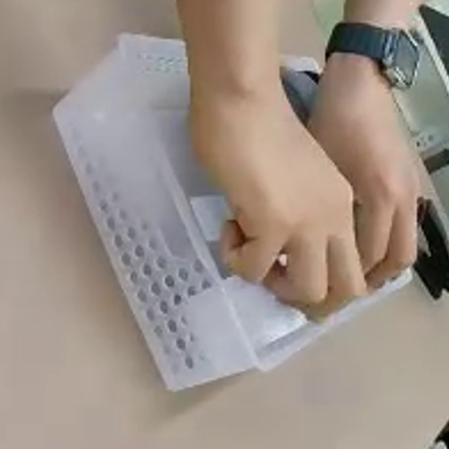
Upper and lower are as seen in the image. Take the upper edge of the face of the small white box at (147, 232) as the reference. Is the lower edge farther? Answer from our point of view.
Yes.
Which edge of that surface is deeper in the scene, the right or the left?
Left.
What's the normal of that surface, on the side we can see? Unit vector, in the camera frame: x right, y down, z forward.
[-0.61, 0.19, -0.77]
